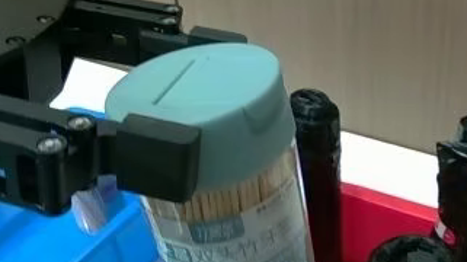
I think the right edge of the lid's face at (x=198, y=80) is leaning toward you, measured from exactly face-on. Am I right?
Yes.
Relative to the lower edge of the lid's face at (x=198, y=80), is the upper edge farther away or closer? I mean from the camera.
Farther away.
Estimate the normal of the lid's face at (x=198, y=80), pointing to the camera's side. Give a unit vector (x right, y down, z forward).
[-0.11, -0.85, -0.52]
